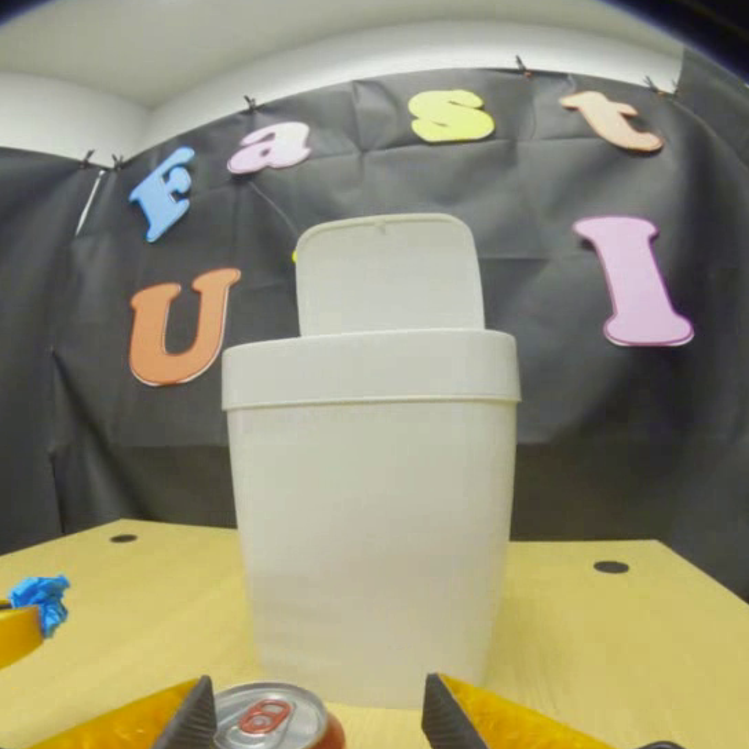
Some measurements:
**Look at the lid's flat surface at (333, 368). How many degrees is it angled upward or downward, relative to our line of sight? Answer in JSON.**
{"direction": "up", "degrees": 8}

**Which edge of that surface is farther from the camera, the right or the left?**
the left edge

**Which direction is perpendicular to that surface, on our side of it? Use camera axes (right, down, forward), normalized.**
[-0.16, -0.12, -0.98]

